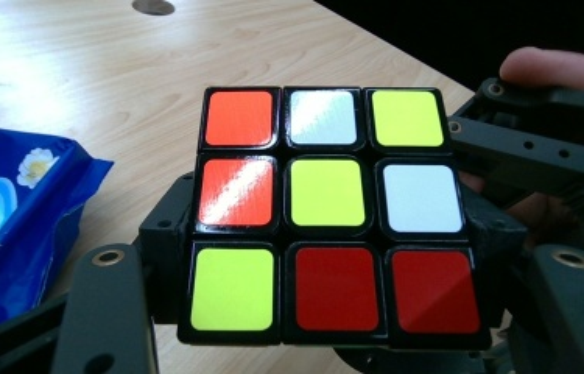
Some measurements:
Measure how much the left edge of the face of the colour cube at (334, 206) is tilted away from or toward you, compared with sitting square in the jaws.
away from me by 2°
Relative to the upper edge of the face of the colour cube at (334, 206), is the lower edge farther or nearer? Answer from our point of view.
nearer
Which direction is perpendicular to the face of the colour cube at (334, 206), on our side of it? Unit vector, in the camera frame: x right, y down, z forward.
(0.00, -0.38, -0.92)
